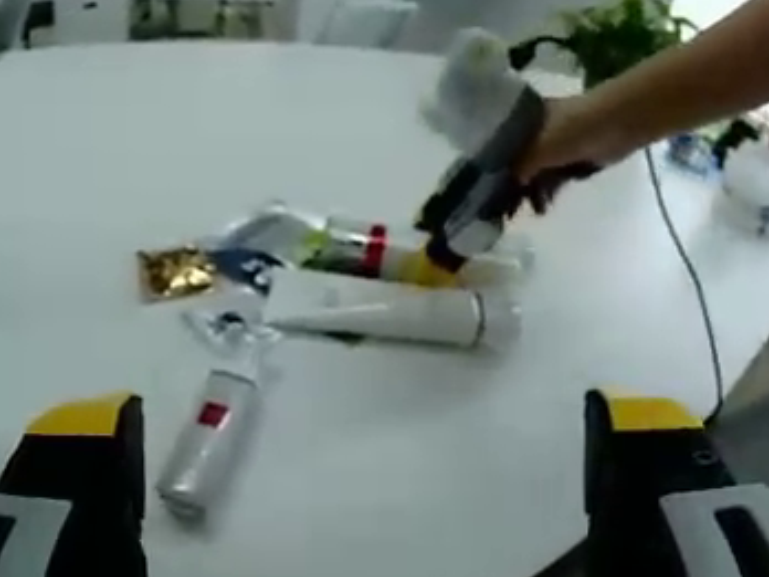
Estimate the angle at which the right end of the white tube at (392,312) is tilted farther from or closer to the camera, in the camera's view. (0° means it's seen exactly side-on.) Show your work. Ends: right (518,325); left (267,294)
Axis, left to right (right, down, forward): x=0.99, y=0.13, z=0.04
Result: farther from the camera by 4°
